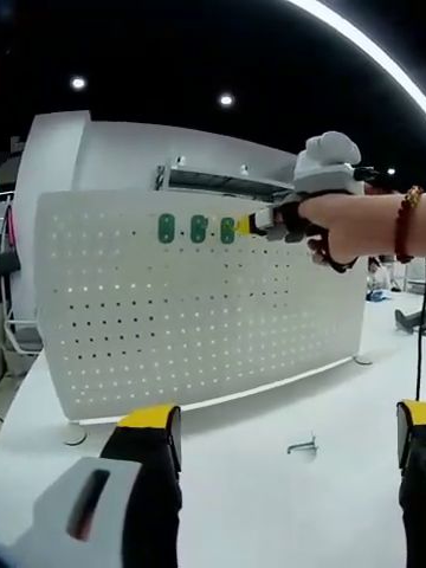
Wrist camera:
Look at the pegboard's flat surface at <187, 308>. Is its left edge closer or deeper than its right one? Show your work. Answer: Normal (right, down, forward): (0.34, 0.12, -0.93)
Result: closer
